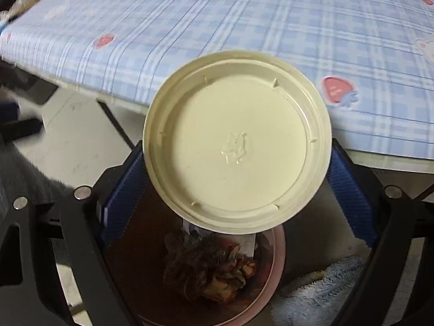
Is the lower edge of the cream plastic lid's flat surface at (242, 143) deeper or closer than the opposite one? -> Closer
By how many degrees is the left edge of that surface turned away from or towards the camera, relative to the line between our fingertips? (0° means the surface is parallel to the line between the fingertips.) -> Away by 9 degrees
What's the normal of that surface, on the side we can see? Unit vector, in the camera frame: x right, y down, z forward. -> x=-0.23, y=-0.19, z=-0.96
